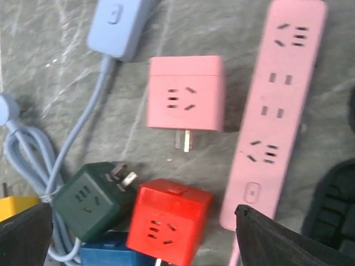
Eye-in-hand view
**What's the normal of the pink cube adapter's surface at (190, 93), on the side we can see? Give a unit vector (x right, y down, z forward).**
x=-0.23, y=-0.06, z=-0.97

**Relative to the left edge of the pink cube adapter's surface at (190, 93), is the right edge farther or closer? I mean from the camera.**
Closer

